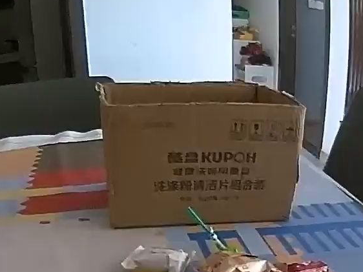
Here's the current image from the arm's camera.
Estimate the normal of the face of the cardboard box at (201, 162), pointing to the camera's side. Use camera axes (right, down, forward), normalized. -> x=0.18, y=0.30, z=-0.94
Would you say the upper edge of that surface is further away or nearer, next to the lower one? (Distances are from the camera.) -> nearer
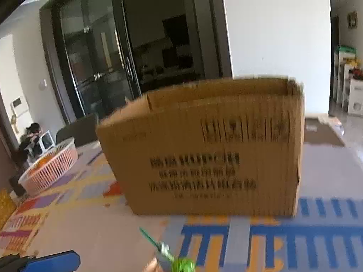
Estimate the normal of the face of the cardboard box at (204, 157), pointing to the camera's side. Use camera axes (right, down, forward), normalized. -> x=-0.34, y=0.43, z=-0.84
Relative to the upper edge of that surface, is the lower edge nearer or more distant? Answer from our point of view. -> more distant
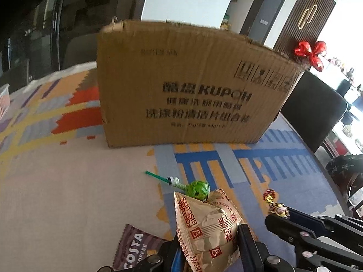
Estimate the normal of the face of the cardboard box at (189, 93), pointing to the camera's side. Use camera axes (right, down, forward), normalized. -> x=0.16, y=0.69, z=-0.70
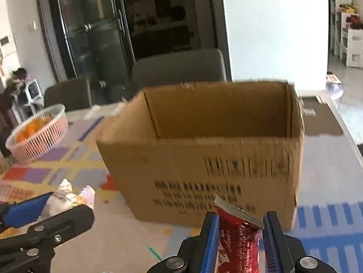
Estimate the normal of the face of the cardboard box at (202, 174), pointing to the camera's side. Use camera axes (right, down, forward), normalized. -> x=-0.31, y=0.58, z=-0.75
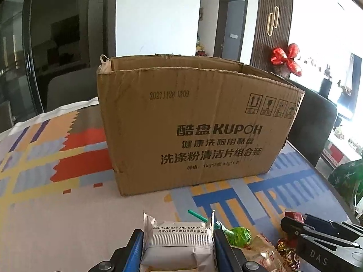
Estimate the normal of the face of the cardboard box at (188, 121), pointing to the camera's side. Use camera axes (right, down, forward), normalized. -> x=0.27, y=0.54, z=-0.80
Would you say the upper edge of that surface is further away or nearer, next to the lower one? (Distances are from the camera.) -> nearer
